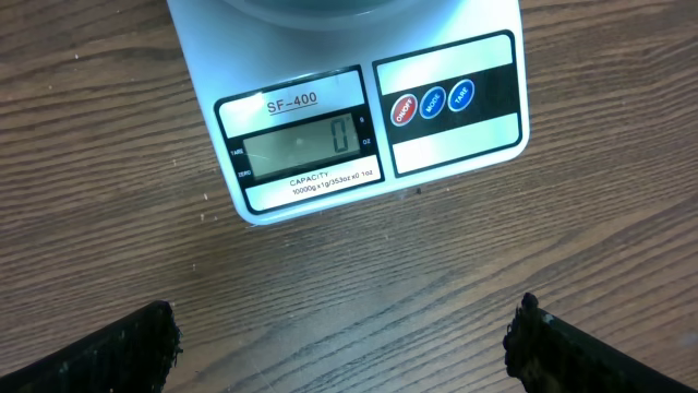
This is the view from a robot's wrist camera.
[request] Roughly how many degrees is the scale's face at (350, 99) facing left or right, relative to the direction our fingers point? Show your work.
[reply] Normal (right, down, forward): x=0.12, y=0.27, z=-0.96
Fingers: x=0.01, y=-0.44, z=0.90
Result: Right by 7 deg
